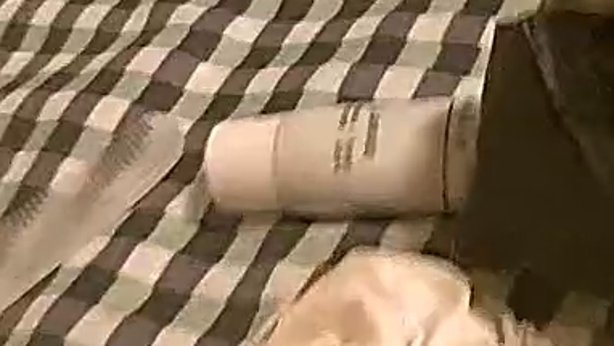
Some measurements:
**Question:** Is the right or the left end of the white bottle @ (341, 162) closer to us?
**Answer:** Right.

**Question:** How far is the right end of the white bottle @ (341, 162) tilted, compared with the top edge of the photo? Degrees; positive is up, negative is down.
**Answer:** 4

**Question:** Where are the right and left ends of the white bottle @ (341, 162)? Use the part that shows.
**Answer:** (480, 154) and (203, 172)

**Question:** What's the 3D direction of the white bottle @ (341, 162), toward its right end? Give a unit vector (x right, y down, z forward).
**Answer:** x=0.93, y=-0.06, z=-0.37

